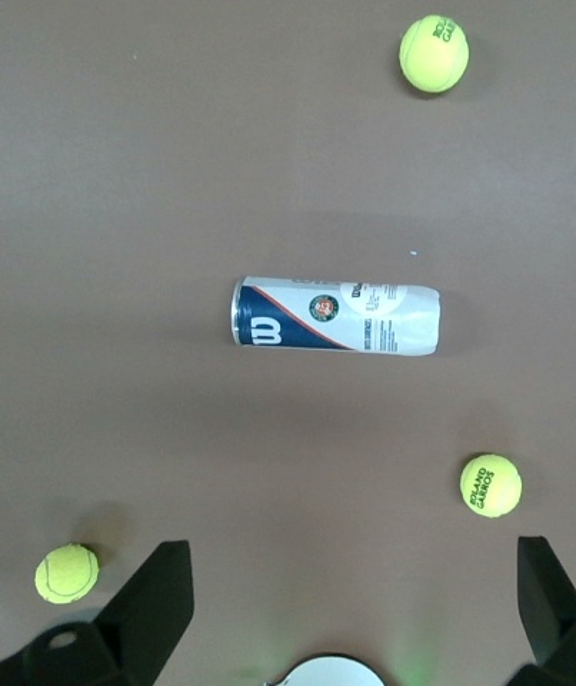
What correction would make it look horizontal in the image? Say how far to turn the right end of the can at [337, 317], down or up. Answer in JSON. {"turn": "up", "degrees": 2}
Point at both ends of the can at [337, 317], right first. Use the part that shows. [439, 321] and [232, 313]
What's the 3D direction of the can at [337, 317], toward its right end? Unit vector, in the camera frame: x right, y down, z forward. x=0.98, y=0.04, z=-0.18
